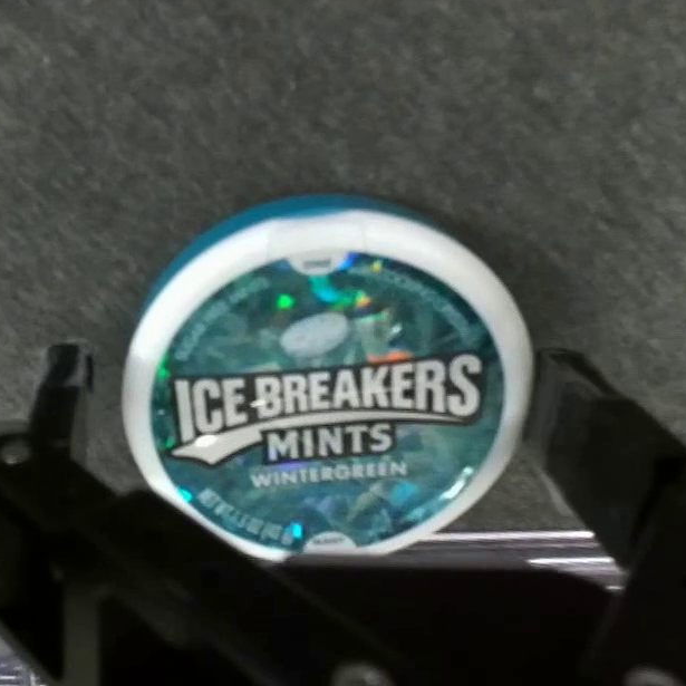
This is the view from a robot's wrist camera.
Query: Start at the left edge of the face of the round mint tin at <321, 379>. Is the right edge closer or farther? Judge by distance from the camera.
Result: farther
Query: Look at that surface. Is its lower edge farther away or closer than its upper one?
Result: farther away
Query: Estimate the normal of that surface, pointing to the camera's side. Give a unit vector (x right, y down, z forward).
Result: x=0.17, y=0.45, z=-0.88
